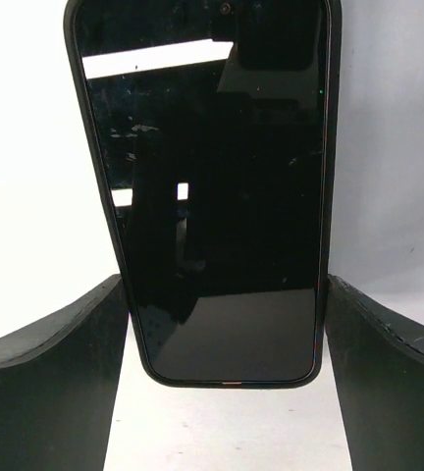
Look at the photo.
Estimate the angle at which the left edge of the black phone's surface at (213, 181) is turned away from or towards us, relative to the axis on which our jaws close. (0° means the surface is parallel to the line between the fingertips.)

away by 3°

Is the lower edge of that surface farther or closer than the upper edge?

farther

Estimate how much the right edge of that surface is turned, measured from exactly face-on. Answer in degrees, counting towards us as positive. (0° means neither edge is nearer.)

6

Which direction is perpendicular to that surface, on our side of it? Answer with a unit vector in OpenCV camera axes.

x=-0.10, y=0.44, z=-0.89

